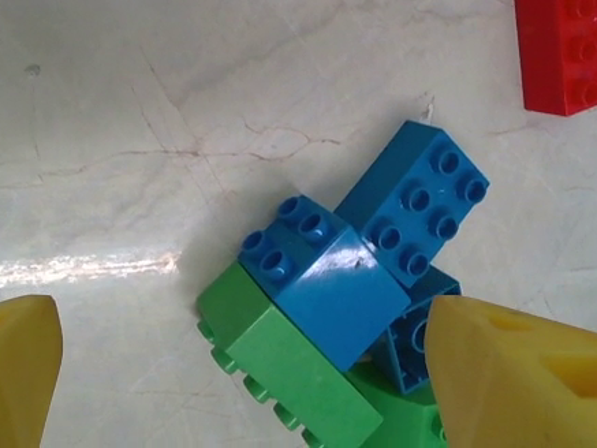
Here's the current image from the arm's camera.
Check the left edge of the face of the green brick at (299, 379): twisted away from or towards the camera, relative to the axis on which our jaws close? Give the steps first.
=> Normal (right, down, forward): [0.39, 0.34, -0.86]
Line between the fingertips: [0.99, -0.02, 0.10]
Result: towards
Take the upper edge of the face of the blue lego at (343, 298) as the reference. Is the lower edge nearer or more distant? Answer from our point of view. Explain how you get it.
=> Normal (right, down, forward): [0.42, 0.31, -0.85]
Result: more distant
